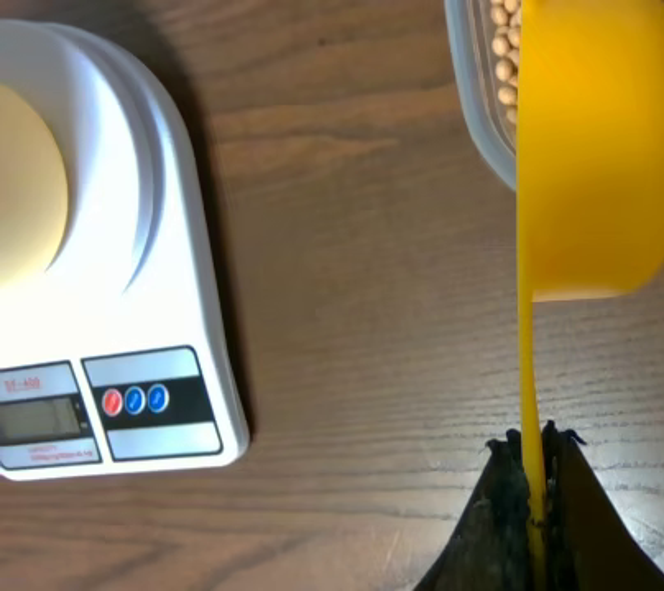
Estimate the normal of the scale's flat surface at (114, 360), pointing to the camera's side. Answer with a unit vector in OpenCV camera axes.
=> x=-0.50, y=0.19, z=-0.85
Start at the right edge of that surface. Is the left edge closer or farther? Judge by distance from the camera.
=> Farther.
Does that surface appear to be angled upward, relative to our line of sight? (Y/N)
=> N
